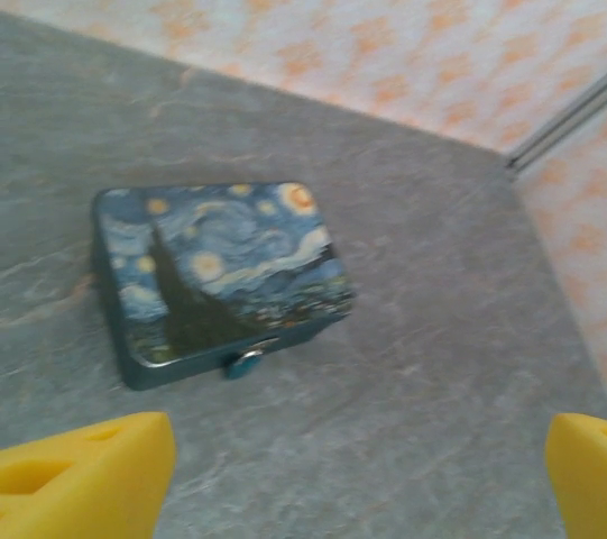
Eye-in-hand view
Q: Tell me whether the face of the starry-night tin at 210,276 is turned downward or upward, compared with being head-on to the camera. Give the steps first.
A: Normal (right, down, forward): [0.43, -0.43, -0.79]
Result: up
